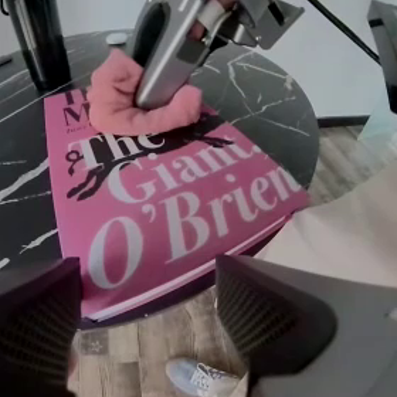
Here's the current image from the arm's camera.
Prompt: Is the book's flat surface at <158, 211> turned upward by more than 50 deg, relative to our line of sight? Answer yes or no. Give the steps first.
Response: Normal (right, down, forward): x=0.13, y=-0.57, z=-0.81
Result: no

